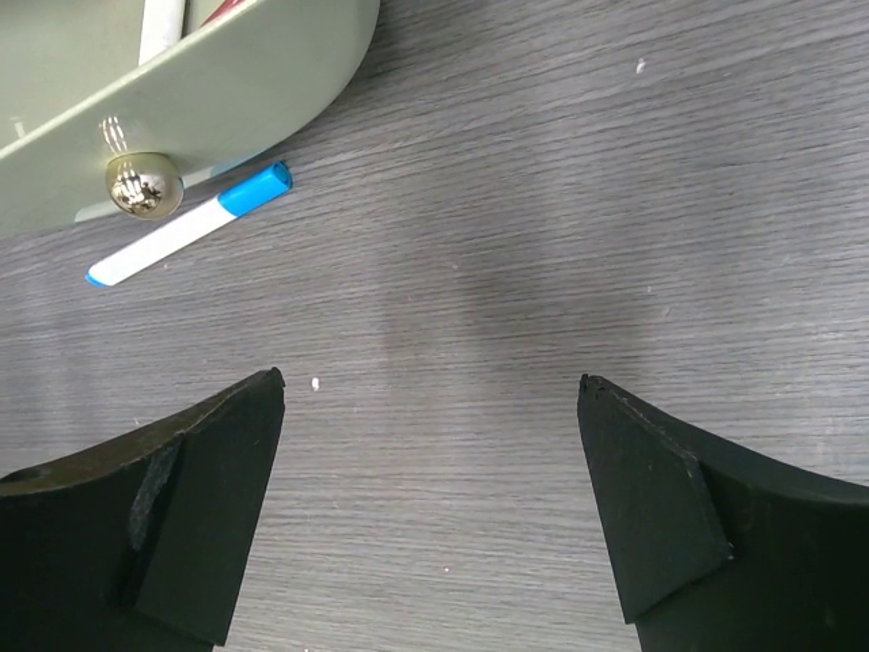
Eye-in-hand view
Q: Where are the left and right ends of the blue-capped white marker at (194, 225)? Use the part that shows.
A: (89, 283) and (290, 173)
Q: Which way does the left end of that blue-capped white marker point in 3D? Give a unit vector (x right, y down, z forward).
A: (-0.87, 0.31, 0.38)
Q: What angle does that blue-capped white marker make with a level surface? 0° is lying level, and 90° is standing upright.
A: 1°
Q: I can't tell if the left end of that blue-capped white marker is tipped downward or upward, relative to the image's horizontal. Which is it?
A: down
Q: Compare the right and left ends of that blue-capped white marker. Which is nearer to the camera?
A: right
